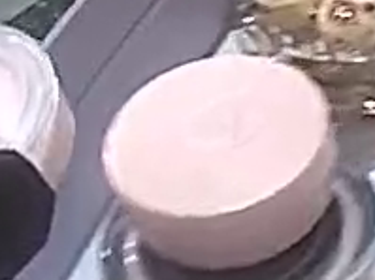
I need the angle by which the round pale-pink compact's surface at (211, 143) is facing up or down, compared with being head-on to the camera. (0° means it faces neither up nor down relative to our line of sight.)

44 deg up.

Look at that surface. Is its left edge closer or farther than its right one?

Farther.

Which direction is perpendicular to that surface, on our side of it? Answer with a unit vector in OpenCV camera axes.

x=-0.22, y=-0.69, z=-0.69

